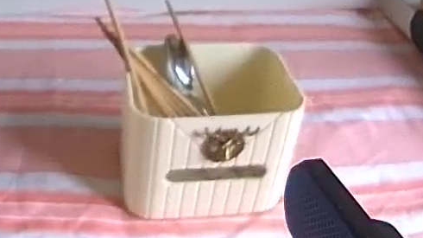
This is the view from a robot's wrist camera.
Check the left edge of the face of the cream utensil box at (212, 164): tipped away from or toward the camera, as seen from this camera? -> toward
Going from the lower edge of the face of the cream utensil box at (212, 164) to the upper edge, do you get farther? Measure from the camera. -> nope
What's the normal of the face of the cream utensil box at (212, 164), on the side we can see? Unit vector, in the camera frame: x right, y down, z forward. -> x=0.20, y=0.60, z=-0.77
